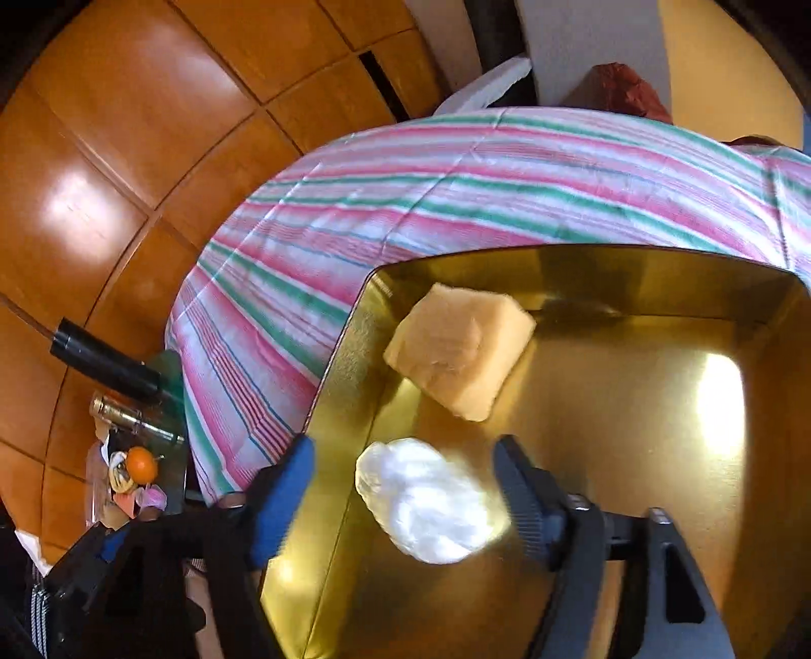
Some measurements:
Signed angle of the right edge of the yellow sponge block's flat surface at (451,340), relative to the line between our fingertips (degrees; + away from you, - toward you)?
-38
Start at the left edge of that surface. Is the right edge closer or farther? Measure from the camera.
Closer
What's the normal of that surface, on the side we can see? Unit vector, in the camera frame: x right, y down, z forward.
[-0.61, -0.33, -0.72]
